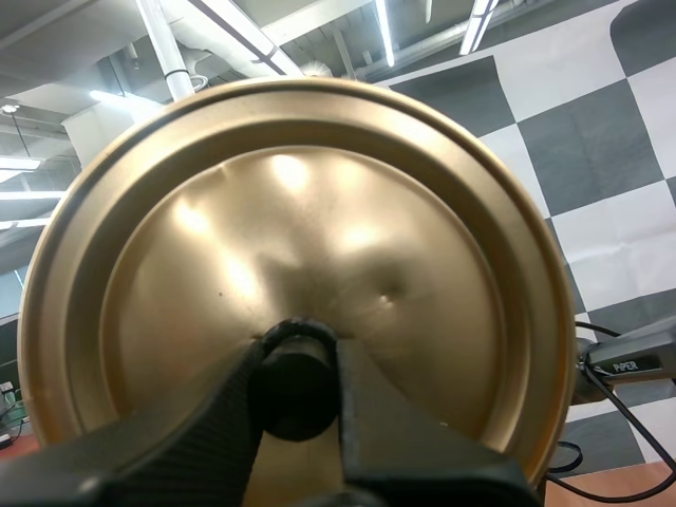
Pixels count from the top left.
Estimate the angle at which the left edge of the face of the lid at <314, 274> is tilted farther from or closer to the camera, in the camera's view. 4 degrees farther from the camera
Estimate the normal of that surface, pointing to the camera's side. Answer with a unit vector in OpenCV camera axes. [-0.02, -0.01, -1.00]
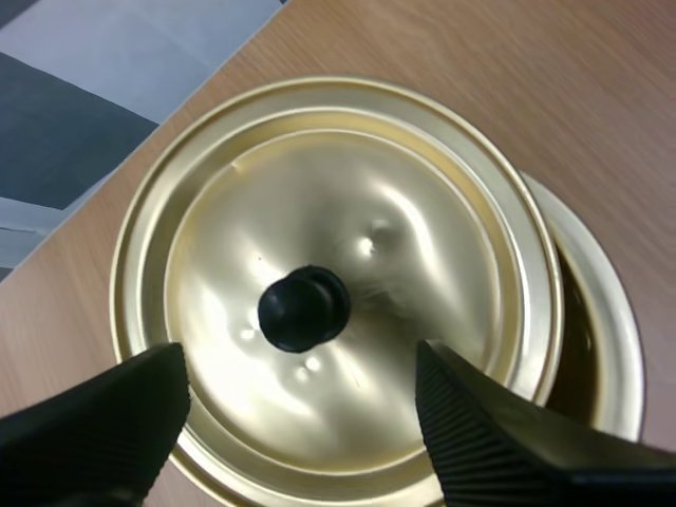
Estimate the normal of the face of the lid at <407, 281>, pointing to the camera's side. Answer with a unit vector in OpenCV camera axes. [-0.26, -0.03, -0.96]
